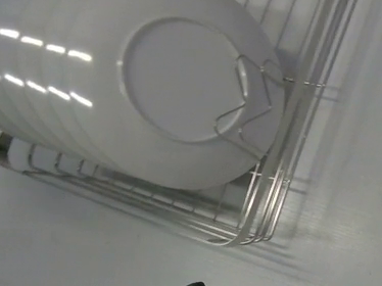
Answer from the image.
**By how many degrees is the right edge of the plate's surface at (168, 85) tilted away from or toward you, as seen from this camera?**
7 deg toward

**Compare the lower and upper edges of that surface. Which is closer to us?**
lower

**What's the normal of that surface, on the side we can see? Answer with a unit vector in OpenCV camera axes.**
x=-0.09, y=-0.07, z=-0.99

